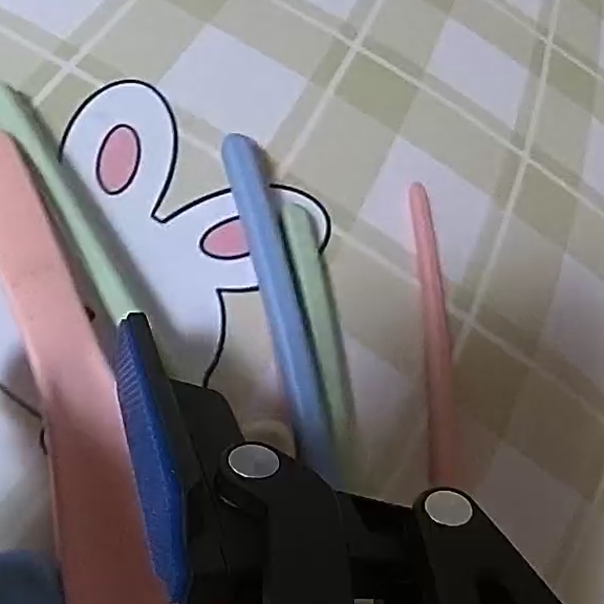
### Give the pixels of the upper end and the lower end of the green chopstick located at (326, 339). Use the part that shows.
(290, 200) and (352, 478)

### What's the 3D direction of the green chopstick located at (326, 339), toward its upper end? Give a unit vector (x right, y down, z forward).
[-0.24, -0.95, 0.22]

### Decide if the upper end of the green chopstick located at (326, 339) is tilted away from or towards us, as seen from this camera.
Away from us.

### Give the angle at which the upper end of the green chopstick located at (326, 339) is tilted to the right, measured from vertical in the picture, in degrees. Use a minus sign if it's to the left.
-13

